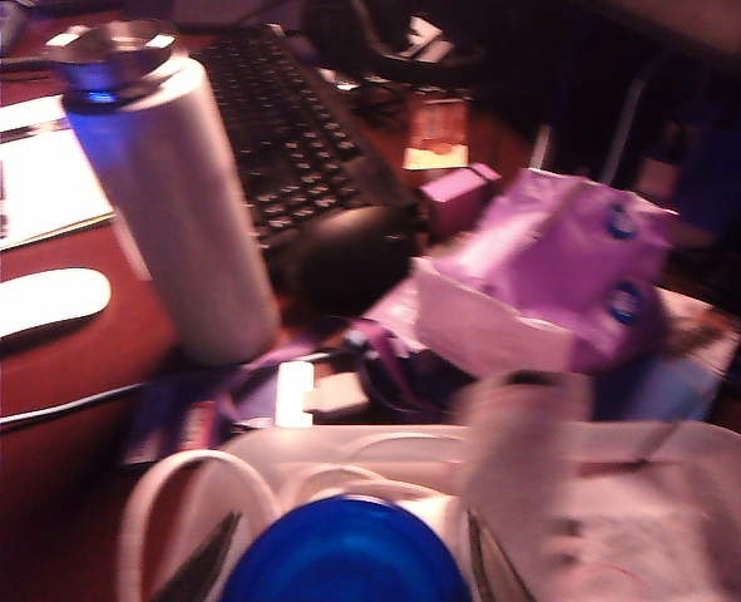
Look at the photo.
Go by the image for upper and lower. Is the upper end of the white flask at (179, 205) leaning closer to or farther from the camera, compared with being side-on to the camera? closer
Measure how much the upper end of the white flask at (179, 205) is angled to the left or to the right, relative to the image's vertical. left by 23°
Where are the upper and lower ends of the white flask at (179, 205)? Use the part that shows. (101, 21) and (245, 360)
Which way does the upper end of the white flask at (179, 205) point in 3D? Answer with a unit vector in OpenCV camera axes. x=-0.12, y=-0.71, z=-0.69
